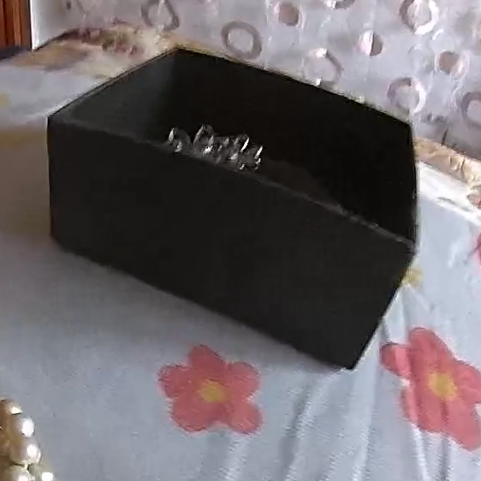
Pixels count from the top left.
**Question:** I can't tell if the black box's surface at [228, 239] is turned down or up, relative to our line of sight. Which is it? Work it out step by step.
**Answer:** Normal (right, down, forward): (-0.30, 0.49, -0.82)
Result: Down.

